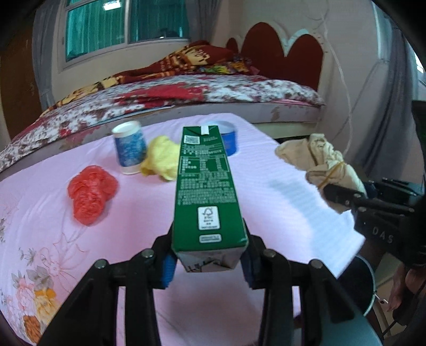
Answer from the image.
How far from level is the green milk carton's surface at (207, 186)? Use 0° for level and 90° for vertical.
1°
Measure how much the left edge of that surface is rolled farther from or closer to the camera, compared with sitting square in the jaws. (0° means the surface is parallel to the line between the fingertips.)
Farther from the camera by 1°
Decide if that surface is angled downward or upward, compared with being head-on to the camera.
Upward
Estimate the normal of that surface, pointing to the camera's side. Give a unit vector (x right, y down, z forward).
[0.01, -0.76, -0.65]
